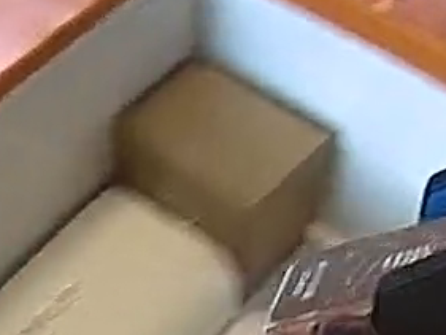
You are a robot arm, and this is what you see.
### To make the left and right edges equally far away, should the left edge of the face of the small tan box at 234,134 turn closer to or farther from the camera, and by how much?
Turn it farther from the camera by 4°.

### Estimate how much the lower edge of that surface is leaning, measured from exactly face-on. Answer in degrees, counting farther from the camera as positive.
-36

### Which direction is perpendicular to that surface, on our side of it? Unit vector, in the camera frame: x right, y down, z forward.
x=0.05, y=-0.56, z=-0.82

